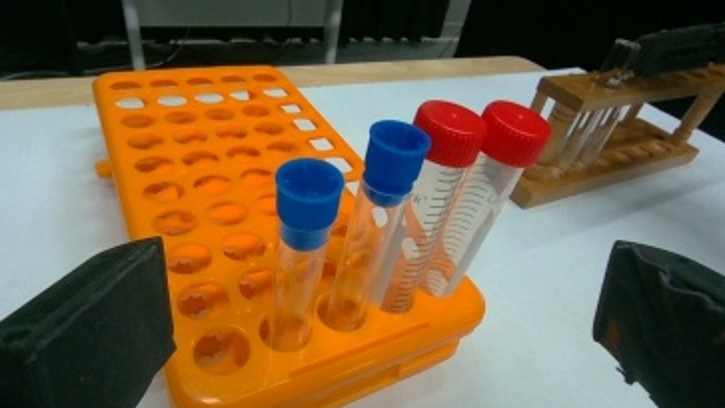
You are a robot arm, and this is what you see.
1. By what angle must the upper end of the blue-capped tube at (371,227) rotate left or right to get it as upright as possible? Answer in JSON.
{"turn": "left", "degrees": 1}
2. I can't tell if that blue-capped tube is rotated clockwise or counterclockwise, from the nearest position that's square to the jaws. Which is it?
clockwise
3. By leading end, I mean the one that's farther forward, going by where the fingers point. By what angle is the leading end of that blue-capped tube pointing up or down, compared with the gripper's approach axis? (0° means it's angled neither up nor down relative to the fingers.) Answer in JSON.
{"direction": "down", "degrees": 64}
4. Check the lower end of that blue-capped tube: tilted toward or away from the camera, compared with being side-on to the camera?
away
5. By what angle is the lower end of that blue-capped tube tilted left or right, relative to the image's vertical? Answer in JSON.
{"direction": "left", "degrees": 16}
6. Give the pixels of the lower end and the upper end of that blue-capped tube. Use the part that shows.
(341,331) and (402,122)
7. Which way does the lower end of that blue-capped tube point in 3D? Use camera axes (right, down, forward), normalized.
x=-0.19, y=0.75, z=0.63
